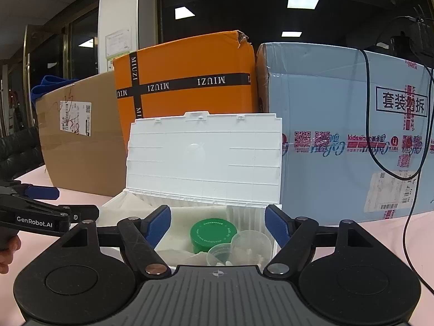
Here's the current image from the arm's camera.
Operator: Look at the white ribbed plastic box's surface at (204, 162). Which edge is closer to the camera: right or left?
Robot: The right edge
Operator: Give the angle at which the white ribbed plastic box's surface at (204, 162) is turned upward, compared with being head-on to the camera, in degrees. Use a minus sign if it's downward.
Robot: 5
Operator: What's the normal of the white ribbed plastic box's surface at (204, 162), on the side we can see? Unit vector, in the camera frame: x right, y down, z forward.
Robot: (-0.30, -0.08, -0.95)
